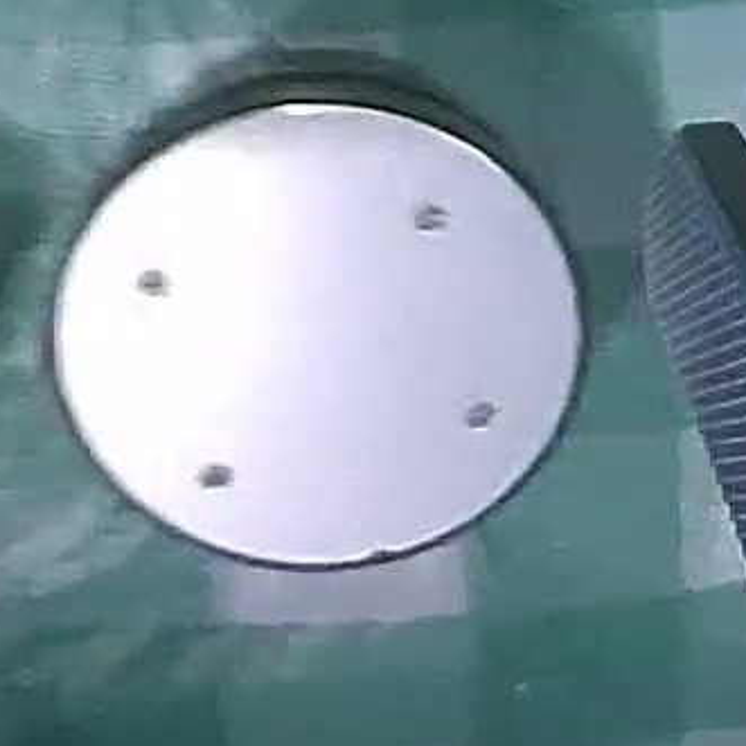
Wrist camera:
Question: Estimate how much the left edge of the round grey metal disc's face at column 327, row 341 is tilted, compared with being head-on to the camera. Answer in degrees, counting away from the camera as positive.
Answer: -3

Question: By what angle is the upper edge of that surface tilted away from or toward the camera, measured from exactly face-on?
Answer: toward by 24 deg

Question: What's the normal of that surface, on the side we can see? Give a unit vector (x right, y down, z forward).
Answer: [0.07, 0.43, -0.90]

